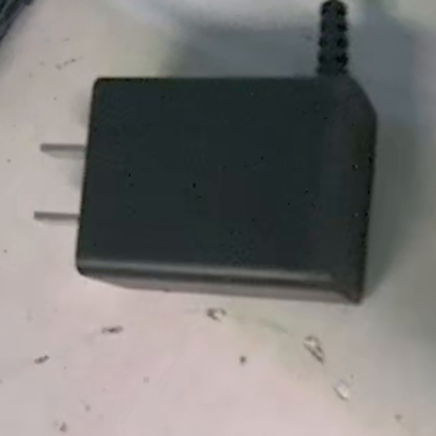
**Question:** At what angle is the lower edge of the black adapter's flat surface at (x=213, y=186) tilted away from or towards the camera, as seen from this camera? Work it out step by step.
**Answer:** Normal (right, down, forward): [-0.36, -0.16, -0.92]
Result: 11 degrees towards

